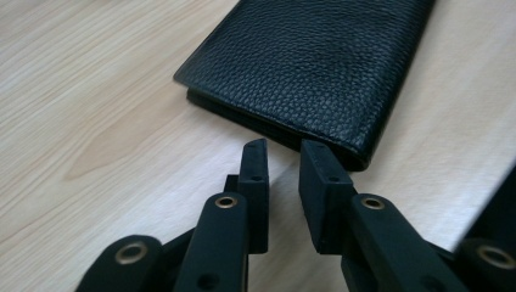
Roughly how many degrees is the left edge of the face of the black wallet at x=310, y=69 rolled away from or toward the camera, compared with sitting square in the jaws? 7° away from the camera.
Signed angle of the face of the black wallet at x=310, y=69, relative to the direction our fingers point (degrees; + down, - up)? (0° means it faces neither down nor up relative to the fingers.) -45
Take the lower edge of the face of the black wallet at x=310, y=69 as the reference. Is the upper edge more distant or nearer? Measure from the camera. More distant.
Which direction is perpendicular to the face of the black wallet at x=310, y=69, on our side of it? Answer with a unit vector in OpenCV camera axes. x=-0.13, y=-0.46, z=-0.88
